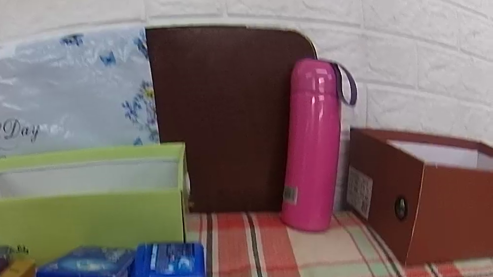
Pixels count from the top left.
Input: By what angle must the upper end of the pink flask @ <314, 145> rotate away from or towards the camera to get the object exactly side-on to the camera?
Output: turn it towards the camera by 1°
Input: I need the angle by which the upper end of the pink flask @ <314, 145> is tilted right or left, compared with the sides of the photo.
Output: right by 7°
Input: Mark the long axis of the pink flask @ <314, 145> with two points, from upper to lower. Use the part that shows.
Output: <320, 60> and <300, 229>
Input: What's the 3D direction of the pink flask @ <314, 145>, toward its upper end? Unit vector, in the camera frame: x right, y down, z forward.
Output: (0.13, -0.99, 0.01)
